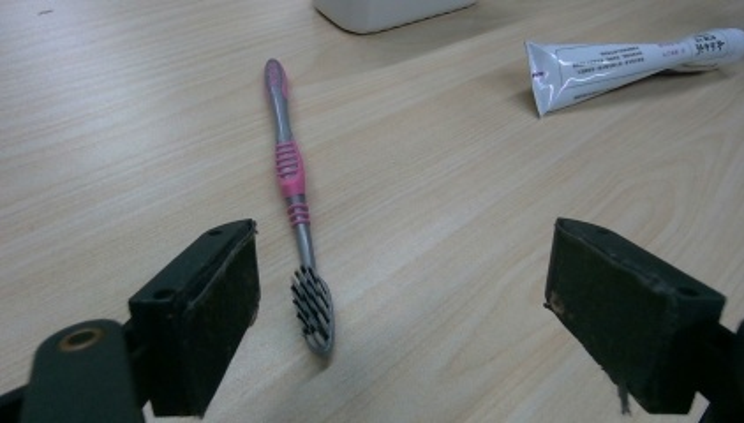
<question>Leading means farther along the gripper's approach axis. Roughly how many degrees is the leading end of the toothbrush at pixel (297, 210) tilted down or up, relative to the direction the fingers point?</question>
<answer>Up by 38°.</answer>
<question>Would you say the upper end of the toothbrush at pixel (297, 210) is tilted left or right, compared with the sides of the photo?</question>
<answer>Left.</answer>
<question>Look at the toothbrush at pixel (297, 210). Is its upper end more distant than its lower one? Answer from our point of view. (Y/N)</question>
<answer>Y</answer>
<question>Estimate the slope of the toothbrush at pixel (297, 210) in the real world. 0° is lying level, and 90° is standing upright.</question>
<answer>2°.</answer>
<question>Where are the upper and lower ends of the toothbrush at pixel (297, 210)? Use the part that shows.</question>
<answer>(271, 59) and (322, 357)</answer>
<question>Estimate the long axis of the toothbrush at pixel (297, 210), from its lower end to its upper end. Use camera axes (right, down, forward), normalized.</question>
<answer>[-0.24, -0.80, 0.54]</answer>
